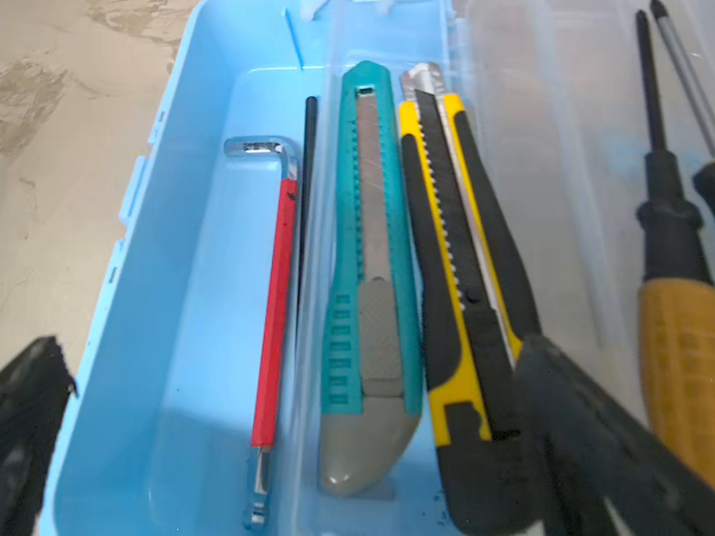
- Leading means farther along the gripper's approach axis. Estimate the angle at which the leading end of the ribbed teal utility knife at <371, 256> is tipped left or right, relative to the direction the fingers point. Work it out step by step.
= Ends: upper <365, 62>; lower <377, 500>
Axis, lower to upper (right, down, forward): (0.01, -0.93, 0.37)
Fingers: (-0.11, -0.71, 0.70)
Result: 5° right
